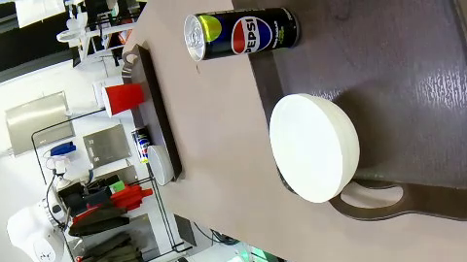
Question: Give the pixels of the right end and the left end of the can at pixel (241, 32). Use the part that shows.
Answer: (298, 27) and (185, 40)

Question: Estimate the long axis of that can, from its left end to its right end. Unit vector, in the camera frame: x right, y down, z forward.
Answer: x=0.92, y=-0.22, z=0.34

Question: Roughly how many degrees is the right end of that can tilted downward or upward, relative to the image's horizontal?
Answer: 7 deg up

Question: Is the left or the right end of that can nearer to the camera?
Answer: Left

